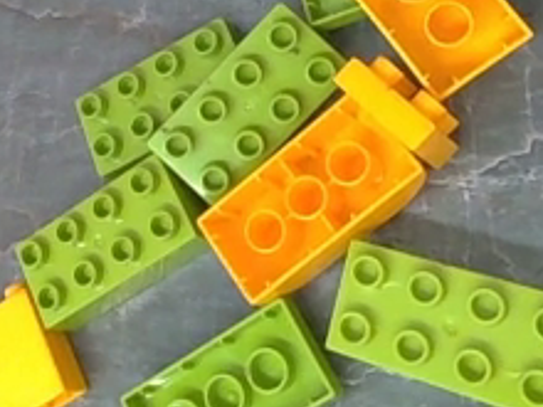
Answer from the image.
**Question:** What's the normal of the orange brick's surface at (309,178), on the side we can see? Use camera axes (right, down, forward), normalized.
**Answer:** x=-0.34, y=-0.03, z=-0.94

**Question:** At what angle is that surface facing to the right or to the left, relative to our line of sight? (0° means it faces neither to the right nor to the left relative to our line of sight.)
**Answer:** To the left by 18°

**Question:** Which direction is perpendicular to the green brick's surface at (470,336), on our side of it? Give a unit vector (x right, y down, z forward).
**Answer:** x=-0.35, y=-0.12, z=-0.93

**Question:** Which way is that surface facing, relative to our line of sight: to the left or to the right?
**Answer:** To the left

